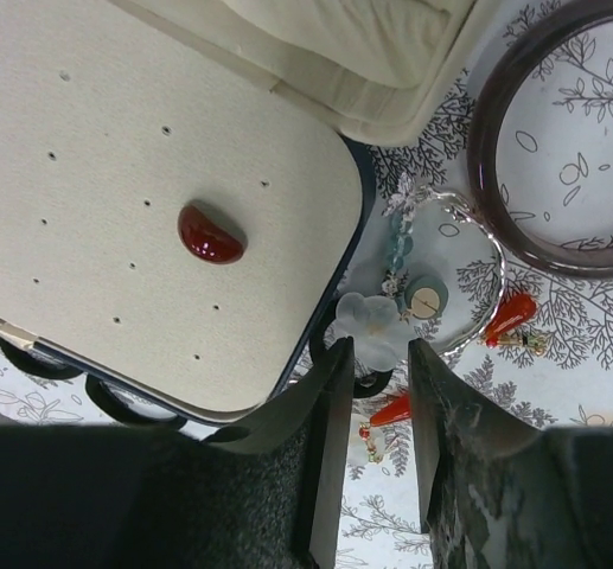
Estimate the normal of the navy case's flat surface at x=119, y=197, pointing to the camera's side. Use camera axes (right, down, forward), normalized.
(-0.26, 0.45, -0.85)
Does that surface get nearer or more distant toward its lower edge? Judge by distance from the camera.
More distant.
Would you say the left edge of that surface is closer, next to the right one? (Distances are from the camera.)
No.
